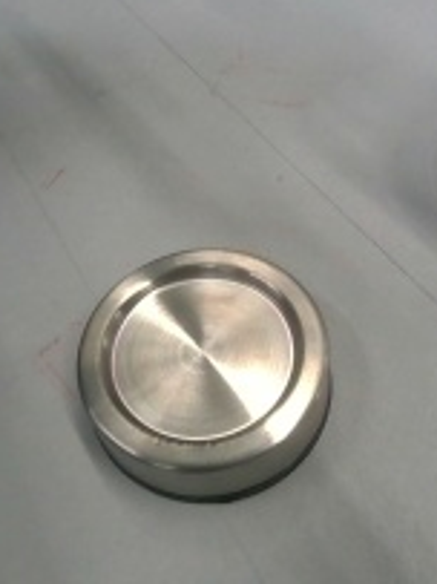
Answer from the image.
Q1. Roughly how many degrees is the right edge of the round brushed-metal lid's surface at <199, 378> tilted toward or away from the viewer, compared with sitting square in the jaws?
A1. 7° toward the viewer

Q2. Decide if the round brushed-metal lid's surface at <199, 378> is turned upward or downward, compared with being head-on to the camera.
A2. upward

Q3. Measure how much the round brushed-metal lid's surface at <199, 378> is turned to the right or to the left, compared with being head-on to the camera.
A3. 8° to the left

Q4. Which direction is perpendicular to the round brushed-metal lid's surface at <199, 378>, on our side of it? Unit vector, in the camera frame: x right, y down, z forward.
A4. x=-0.11, y=-0.57, z=-0.81

